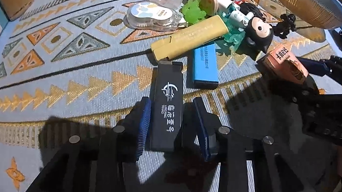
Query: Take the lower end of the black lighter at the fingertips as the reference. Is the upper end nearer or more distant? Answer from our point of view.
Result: more distant
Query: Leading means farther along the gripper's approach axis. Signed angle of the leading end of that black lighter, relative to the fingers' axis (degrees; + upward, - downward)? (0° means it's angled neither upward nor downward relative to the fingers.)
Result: 43
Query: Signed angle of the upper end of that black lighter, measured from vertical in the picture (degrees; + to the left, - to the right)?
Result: -6
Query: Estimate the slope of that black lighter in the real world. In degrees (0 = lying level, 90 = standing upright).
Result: 4 degrees
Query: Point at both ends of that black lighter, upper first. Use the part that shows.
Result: (171,61) and (162,152)
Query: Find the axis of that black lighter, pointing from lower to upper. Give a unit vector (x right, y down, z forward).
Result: [0.09, -0.94, 0.32]
